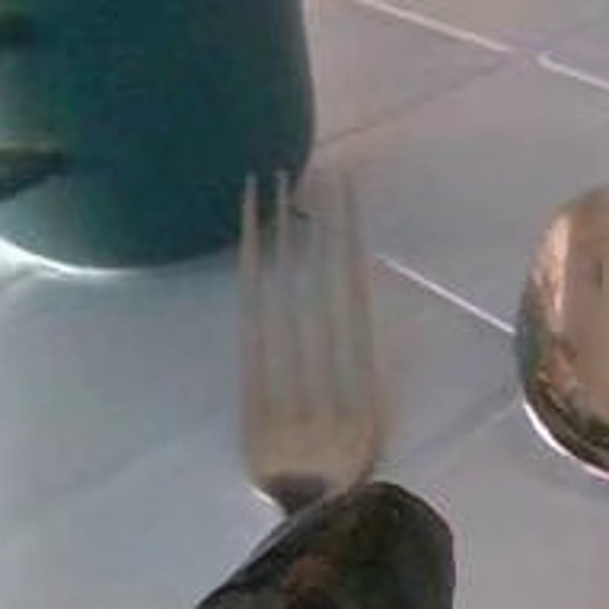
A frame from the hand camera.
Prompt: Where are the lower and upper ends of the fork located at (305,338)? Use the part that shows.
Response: (313,511) and (297,160)

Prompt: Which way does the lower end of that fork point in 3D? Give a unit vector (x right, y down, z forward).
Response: (0.01, 0.51, -0.86)

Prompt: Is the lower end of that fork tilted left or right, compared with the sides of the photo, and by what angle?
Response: Right by 3 degrees

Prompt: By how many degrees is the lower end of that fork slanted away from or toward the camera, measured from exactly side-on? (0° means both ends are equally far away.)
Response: Toward by 59 degrees

